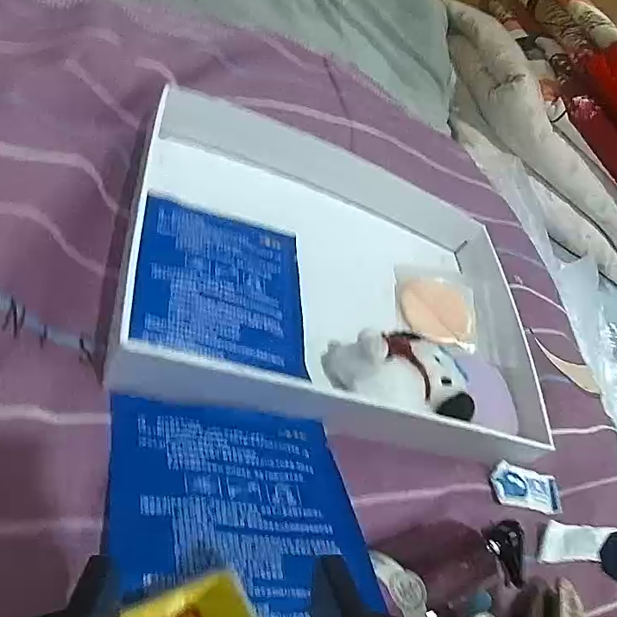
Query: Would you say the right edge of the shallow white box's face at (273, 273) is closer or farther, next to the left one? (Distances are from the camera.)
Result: farther
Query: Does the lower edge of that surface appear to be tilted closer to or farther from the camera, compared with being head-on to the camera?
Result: closer
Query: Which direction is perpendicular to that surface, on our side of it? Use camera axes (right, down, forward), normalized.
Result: (0.54, -0.54, -0.65)
